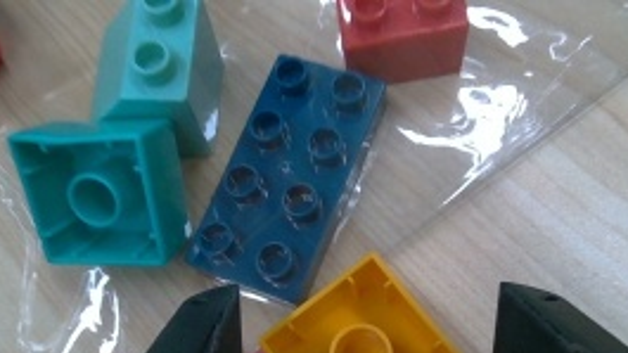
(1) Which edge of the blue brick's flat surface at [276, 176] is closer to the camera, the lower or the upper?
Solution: lower
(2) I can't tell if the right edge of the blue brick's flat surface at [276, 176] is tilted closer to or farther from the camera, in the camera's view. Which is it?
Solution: closer
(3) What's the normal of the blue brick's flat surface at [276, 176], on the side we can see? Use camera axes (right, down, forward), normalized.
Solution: (-0.11, -0.40, -0.91)
